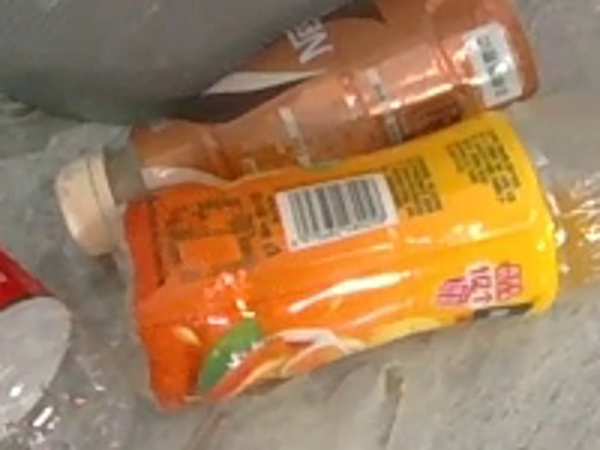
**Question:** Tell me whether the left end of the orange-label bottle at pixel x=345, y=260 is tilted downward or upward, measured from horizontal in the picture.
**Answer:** downward

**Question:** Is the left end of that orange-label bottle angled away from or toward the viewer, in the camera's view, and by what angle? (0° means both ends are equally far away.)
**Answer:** toward the viewer by 7°

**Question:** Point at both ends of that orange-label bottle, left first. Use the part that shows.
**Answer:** x=134, y=317 and x=548, y=203

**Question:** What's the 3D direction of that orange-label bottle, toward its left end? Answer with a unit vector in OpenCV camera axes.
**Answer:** x=-0.97, y=0.24, z=-0.09

